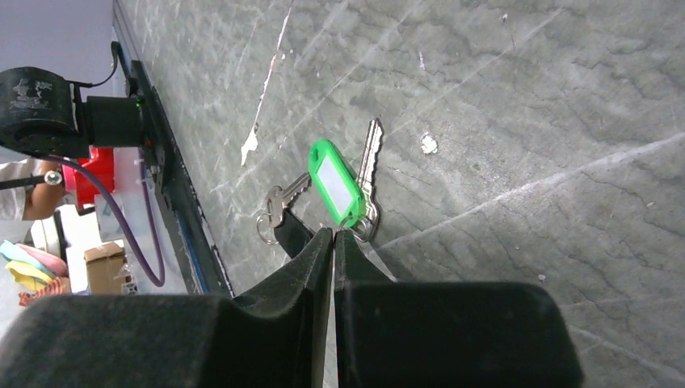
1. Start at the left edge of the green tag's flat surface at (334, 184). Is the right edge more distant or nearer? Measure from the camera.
nearer
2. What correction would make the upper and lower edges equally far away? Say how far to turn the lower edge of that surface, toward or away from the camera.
turn it 7° toward the camera
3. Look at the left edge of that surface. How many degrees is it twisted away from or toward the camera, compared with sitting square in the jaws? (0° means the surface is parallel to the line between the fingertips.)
51° away
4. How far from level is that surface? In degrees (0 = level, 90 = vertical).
2°
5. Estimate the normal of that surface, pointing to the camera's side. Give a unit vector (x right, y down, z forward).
x=-0.79, y=0.09, z=-0.60
